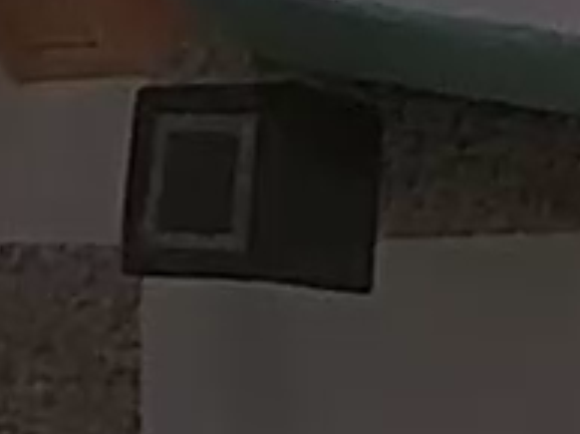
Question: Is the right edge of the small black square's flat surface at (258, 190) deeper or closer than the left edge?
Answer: closer

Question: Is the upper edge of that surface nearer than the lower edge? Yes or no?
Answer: no

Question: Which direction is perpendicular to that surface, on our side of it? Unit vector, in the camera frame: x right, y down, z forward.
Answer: (-0.23, -0.18, -0.96)

